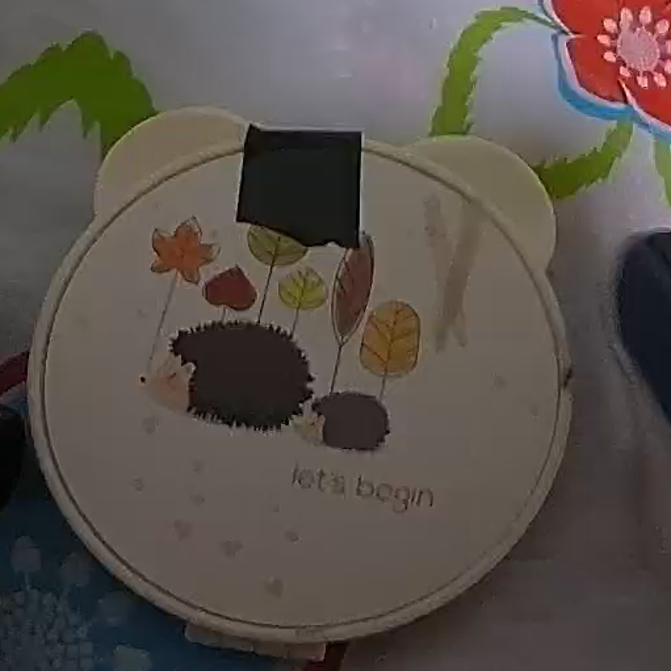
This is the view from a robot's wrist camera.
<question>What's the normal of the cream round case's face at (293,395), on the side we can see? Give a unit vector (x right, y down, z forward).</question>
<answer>x=0.01, y=-0.26, z=-0.97</answer>
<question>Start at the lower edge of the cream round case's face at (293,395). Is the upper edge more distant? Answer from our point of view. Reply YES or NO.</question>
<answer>YES</answer>
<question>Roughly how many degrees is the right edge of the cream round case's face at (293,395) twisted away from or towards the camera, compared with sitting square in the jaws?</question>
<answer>Towards by 2°</answer>
